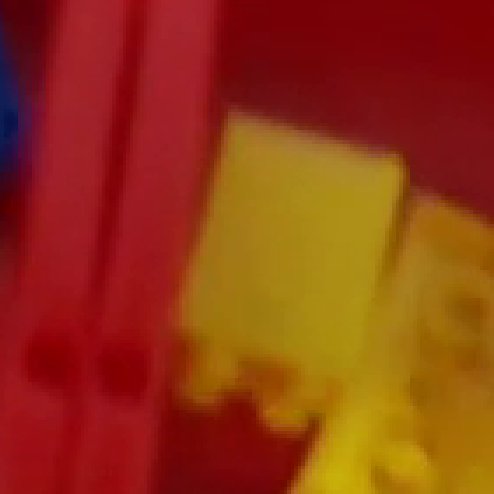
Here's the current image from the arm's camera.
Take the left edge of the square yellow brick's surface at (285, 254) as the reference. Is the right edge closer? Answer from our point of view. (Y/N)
N
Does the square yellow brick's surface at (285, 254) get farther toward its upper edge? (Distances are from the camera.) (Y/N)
Y
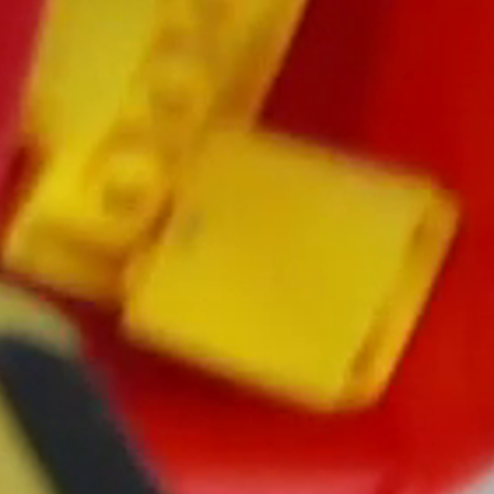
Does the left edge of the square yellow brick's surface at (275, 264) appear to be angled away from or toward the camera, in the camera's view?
away from the camera
